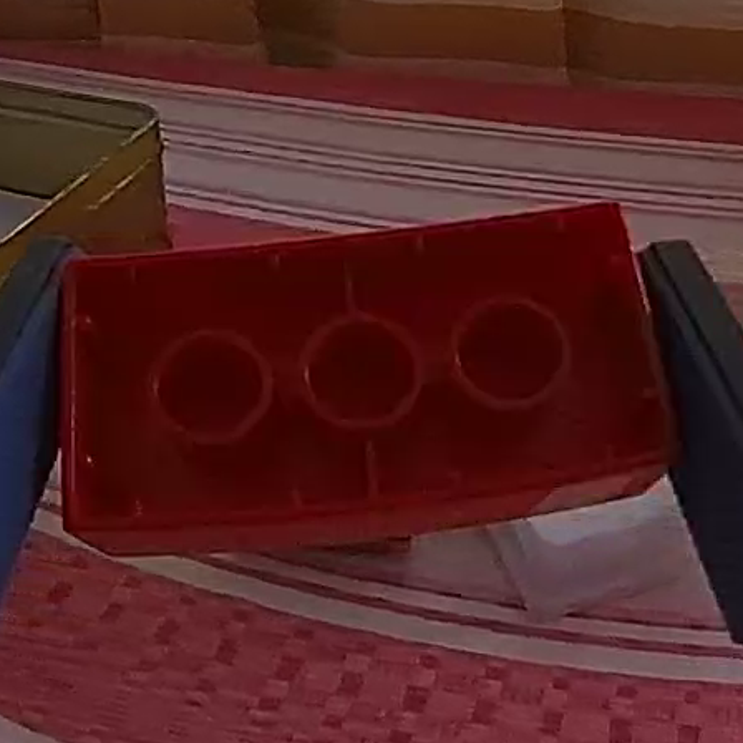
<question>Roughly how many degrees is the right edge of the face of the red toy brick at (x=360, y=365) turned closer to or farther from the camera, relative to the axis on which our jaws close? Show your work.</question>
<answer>Normal (right, down, forward): [-0.03, -0.22, -0.98]
Line between the fingertips: [1.00, 0.00, 0.02]
Result: Closer to the camera by 3°</answer>
